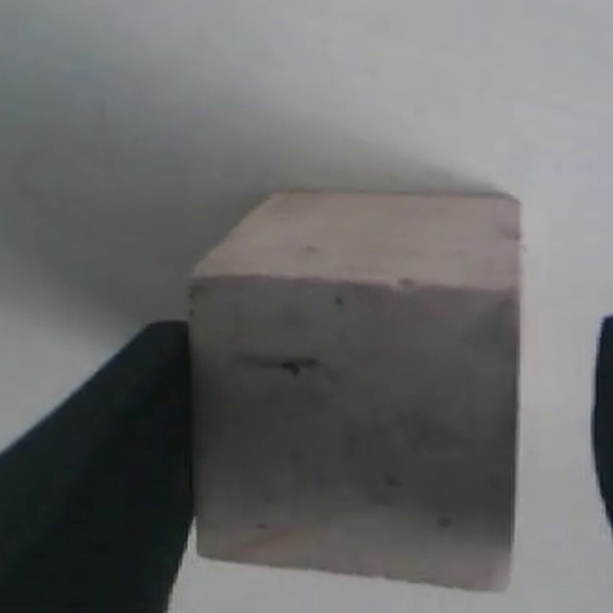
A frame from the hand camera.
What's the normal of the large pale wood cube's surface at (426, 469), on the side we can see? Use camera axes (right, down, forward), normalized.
(-0.23, 0.43, -0.87)
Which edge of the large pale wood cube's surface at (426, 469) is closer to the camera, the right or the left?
Right
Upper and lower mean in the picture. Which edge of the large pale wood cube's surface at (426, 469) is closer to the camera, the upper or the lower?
Upper
